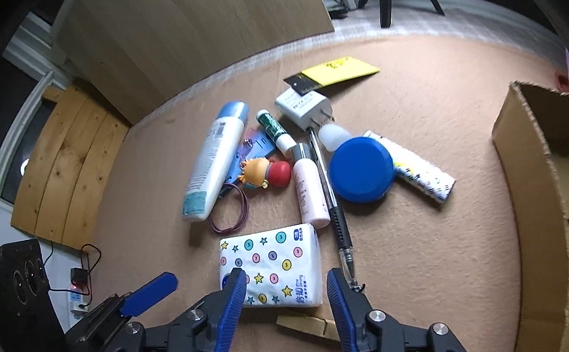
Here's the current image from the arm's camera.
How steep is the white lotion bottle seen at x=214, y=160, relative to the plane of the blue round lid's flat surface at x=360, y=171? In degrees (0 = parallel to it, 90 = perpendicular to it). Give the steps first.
Ends: upper x=240, y=101; lower x=192, y=222
Axis, lower to upper (right, down, forward): [0.19, -0.86, 0.48]
Other normal: [-0.57, -0.19, -0.80]
Result: 19°.
